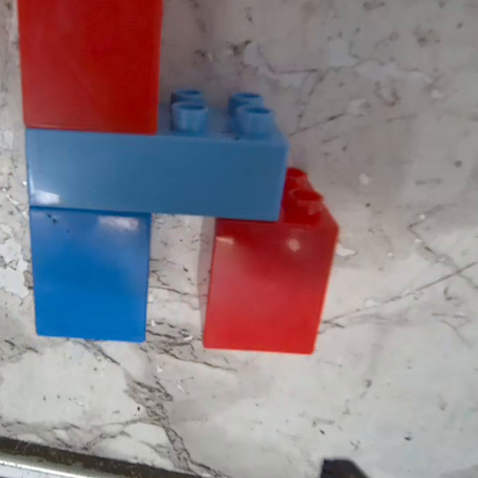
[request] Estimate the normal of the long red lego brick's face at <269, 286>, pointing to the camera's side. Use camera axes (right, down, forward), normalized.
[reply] (0.13, 0.47, -0.87)
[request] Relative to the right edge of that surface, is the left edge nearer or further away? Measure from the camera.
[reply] nearer
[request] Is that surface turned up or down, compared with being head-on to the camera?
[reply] down
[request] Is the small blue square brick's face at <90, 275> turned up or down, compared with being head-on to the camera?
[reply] down
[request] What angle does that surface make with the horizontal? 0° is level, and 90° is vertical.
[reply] 4 degrees
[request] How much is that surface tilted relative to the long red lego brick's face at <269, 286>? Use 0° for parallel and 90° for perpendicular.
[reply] 3 degrees
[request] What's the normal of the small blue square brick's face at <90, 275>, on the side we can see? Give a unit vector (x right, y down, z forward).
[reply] (0.16, 0.50, -0.85)
